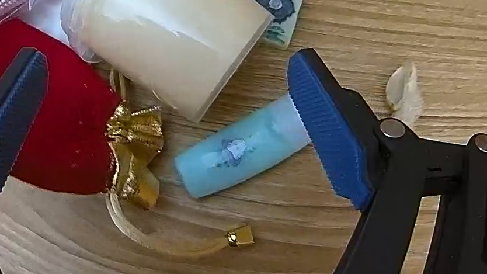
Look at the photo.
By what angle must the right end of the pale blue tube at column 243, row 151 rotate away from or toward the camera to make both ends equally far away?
Turn it toward the camera by 5 degrees.
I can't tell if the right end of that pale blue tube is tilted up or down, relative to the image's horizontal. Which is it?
Up.
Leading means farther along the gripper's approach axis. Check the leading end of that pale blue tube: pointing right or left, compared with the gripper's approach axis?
Right.
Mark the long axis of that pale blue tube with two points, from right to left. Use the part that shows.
column 301, row 114 and column 182, row 183
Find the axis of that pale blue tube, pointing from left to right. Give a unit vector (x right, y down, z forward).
x=0.85, y=-0.51, z=0.11
